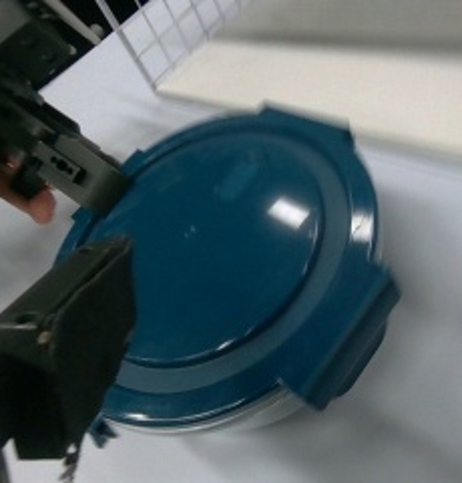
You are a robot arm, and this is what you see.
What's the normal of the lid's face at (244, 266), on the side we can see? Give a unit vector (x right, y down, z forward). (-0.42, -0.55, -0.72)
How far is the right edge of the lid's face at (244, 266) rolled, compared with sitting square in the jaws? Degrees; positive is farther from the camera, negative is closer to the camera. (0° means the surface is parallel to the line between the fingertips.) -23
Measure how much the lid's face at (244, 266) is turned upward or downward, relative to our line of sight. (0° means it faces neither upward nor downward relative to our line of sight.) 34° up.
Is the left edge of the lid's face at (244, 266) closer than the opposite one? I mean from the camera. No.
